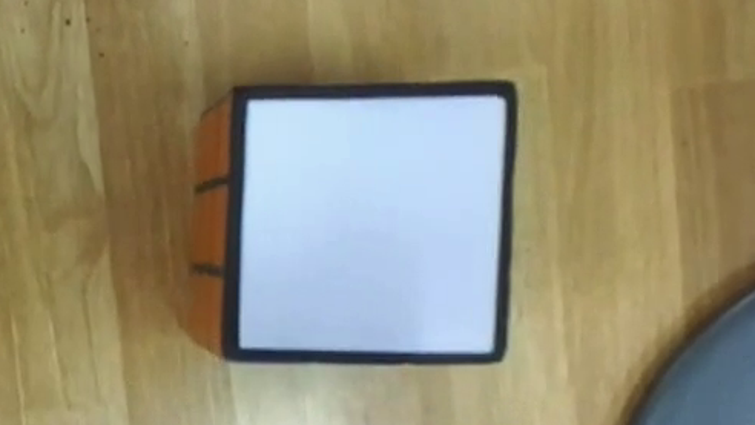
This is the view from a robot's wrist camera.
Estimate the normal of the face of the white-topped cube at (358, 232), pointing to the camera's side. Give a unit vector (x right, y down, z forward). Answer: (0.21, 0.04, -0.98)
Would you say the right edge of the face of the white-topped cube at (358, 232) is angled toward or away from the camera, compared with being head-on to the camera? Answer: away
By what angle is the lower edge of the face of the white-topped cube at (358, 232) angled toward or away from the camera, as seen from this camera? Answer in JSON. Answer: {"direction": "away", "degrees": 3}
